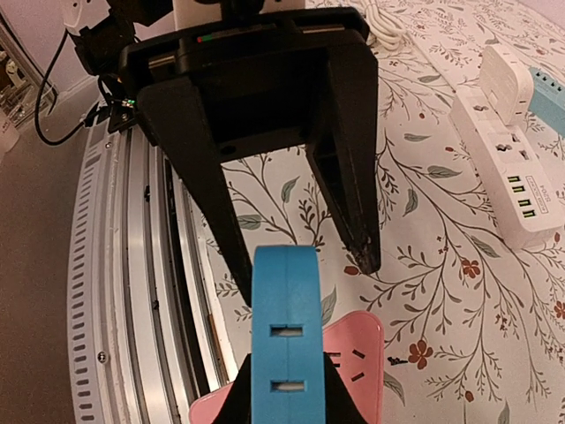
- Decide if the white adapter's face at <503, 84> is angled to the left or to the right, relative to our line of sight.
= To the left
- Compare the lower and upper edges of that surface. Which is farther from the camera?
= The lower edge
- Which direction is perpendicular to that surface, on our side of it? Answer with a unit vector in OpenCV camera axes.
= [-0.95, 0.18, 0.24]
